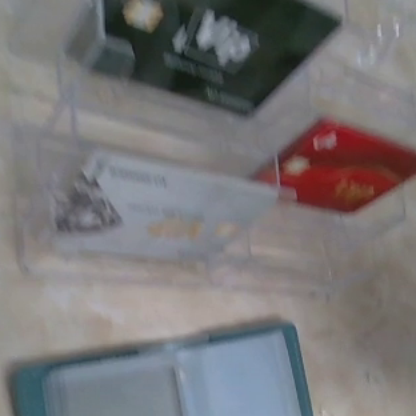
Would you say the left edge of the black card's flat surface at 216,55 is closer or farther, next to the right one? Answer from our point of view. Closer
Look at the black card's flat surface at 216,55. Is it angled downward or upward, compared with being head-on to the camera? Down
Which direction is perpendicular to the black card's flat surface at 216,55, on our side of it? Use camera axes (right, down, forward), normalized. (0.25, 0.83, -0.50)
